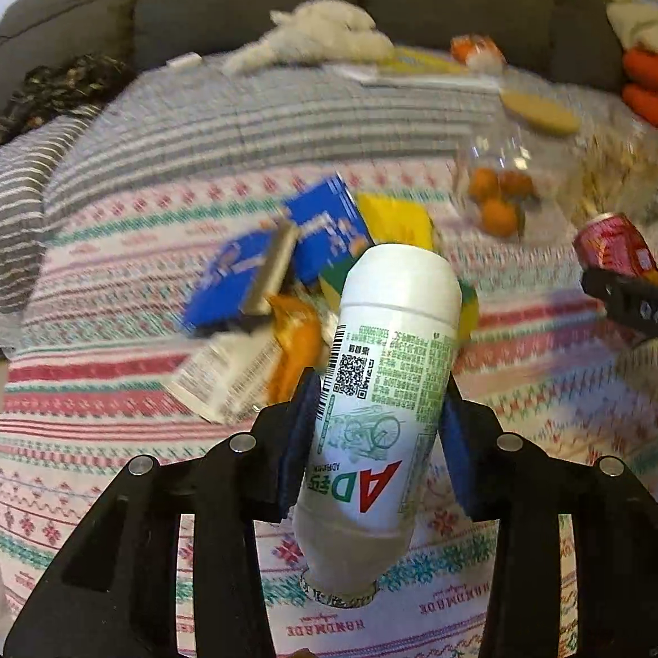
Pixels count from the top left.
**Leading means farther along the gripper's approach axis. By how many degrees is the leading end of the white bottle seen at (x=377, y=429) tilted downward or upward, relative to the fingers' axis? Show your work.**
Ends: upper (x=418, y=247); lower (x=331, y=605)
Axis, lower to upper (right, down, forward): [0.25, -0.97, 0.08]
Fingers: [0.12, -0.36, 0.92]
Result: up by 62°

